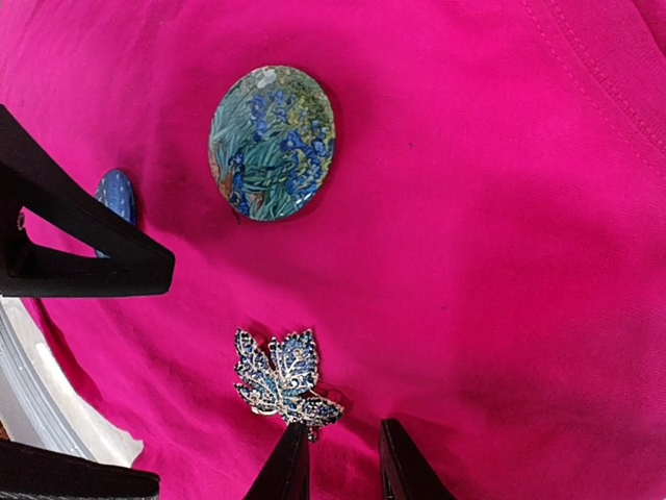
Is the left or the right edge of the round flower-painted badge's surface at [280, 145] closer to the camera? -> the right edge
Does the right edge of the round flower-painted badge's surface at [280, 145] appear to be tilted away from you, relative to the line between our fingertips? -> nope
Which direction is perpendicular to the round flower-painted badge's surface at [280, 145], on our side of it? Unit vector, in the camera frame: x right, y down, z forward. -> (-0.34, 0.16, -0.93)
